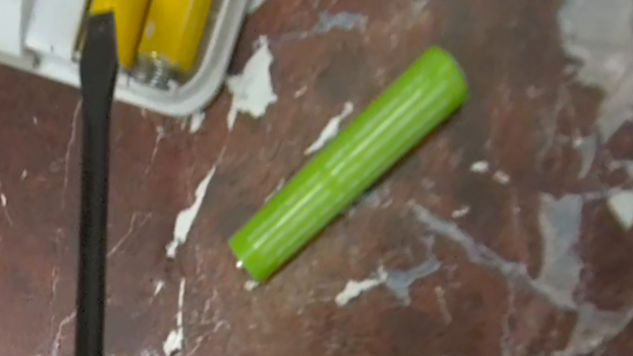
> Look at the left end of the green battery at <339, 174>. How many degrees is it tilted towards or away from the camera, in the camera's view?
Towards the camera by 5°
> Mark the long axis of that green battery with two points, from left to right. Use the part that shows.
<239, 265> and <459, 65>
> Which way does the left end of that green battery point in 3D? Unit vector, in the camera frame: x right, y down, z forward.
[-0.77, 0.64, -0.06]
